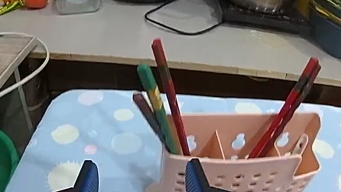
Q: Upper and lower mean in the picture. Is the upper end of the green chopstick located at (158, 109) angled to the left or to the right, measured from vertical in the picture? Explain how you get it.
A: Ends: upper (142, 63); lower (174, 155)
Result: left
